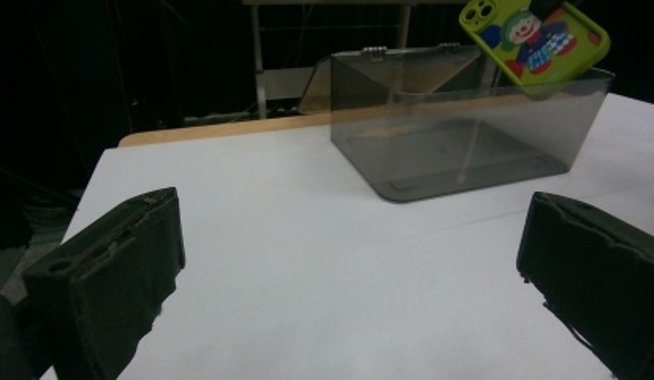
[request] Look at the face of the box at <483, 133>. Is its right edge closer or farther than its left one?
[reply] farther
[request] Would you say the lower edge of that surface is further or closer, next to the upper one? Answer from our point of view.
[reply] further
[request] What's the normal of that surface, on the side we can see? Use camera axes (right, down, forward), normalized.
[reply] (0.31, 0.52, -0.80)
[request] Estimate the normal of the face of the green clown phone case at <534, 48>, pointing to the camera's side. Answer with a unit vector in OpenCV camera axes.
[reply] (-0.73, -0.16, -0.67)
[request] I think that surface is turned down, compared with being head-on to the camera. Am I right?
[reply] no
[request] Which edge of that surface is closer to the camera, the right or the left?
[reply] right
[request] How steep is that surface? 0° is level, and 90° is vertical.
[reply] 62 degrees
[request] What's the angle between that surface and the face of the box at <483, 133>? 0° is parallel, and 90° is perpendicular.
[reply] 77 degrees
